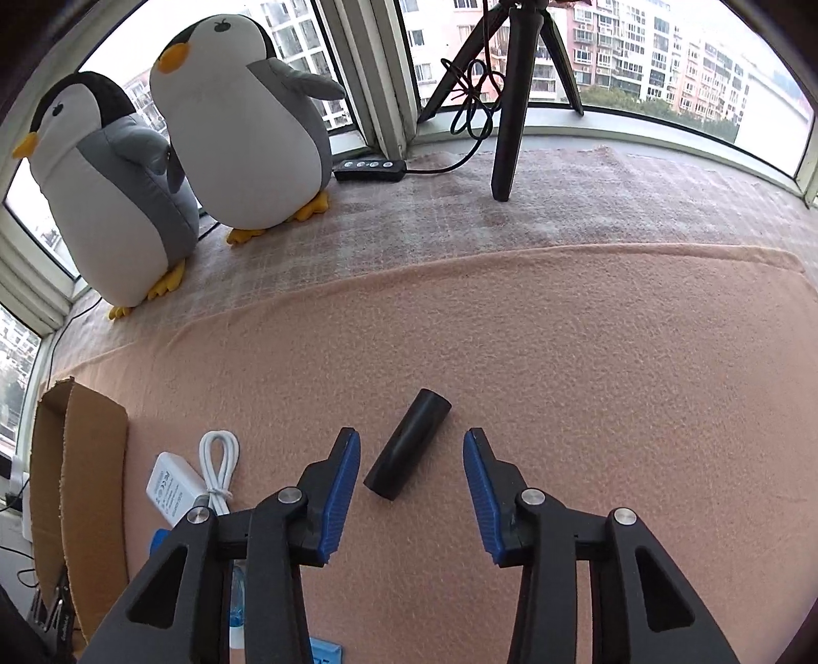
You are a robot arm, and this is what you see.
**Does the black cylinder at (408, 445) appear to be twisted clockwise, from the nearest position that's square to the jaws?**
yes

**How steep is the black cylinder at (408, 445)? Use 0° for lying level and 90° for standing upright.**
1 deg

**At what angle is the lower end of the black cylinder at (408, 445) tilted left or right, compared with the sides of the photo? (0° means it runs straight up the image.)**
30 deg left

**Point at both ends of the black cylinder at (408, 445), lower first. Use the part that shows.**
(378, 494) and (437, 394)

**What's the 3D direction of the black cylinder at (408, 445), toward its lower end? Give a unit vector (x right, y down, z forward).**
(-0.50, 0.80, -0.34)

